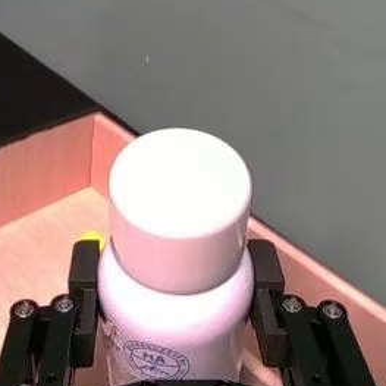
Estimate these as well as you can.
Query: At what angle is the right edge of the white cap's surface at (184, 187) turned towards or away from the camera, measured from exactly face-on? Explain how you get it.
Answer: Normal (right, down, forward): (0.03, -0.64, -0.76)
Result: 1 deg away
